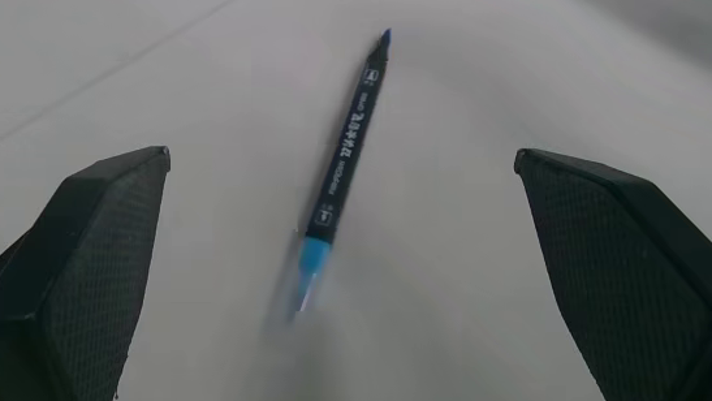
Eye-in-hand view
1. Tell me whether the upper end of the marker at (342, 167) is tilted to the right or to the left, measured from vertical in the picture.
Right.
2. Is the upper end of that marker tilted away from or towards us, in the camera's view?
Away.
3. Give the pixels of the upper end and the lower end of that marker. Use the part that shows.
(388, 30) and (294, 308)
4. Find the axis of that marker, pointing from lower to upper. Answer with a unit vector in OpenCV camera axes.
x=0.27, y=-0.86, z=0.44
